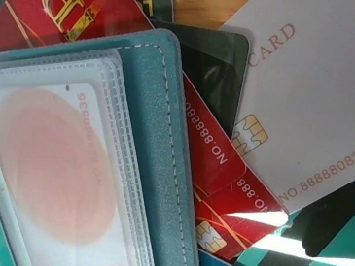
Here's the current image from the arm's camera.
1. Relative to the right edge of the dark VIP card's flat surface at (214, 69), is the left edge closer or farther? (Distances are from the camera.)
Farther
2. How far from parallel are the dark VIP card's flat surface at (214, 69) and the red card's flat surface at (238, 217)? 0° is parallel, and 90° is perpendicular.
2 degrees
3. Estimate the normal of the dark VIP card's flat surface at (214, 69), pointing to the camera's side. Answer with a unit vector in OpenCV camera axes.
x=-0.32, y=0.19, z=-0.93
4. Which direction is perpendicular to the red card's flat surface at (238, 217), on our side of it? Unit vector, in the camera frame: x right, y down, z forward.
x=-0.31, y=0.23, z=-0.92
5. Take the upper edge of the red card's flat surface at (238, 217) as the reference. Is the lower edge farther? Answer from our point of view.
Yep
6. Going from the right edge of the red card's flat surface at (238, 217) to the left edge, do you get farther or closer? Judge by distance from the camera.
Farther
